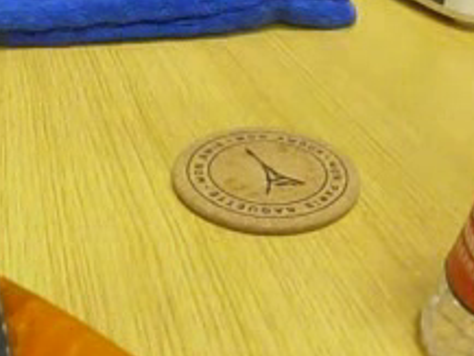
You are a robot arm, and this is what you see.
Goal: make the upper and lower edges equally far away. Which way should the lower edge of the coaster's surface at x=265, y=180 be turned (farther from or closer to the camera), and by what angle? Turn it 55° farther from the camera.
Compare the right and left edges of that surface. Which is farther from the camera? The right edge.
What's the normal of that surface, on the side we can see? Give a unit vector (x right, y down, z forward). x=0.09, y=-0.81, z=-0.58
